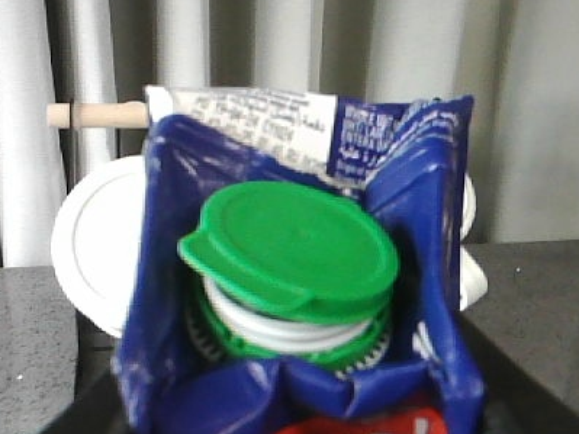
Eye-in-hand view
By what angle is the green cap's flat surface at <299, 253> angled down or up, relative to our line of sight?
53° up.
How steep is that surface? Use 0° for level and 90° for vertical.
12°.
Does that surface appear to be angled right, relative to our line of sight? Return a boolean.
True
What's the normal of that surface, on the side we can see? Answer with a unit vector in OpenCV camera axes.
[0.19, -0.81, -0.56]
